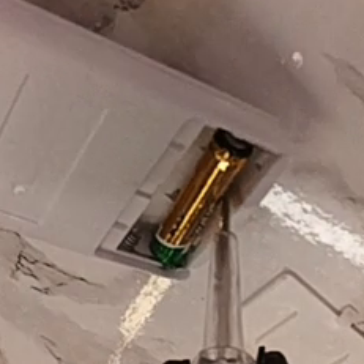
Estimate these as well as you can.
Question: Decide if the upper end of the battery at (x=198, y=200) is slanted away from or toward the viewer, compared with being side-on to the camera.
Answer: toward the viewer

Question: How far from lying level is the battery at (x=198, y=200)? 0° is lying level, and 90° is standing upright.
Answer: 4°

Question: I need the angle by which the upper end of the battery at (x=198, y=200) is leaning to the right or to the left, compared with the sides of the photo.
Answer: 31° to the right

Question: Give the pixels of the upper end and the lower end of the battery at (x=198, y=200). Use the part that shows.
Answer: (x=237, y=136) and (x=159, y=264)

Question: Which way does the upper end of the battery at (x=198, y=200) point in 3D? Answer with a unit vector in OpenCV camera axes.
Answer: [0.42, -0.74, -0.53]

